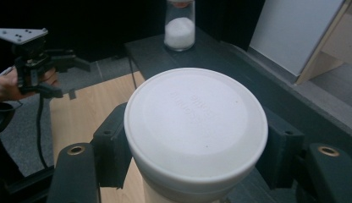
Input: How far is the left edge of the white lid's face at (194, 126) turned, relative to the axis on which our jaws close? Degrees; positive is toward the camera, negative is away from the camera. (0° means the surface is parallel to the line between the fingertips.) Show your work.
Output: Normal (right, down, forward): [0.00, -0.66, -0.75]
Line between the fingertips: [1.00, 0.01, 0.03]
Result: -1
